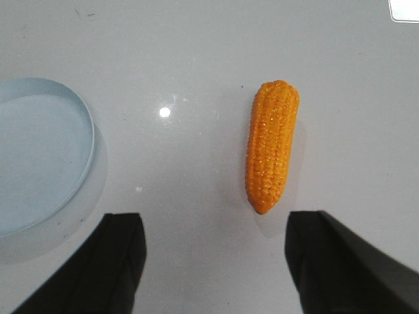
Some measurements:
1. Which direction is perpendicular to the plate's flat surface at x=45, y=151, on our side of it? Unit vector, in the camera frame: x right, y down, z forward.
x=-0.06, y=-0.39, z=-0.92
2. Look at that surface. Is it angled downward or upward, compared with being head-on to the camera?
up
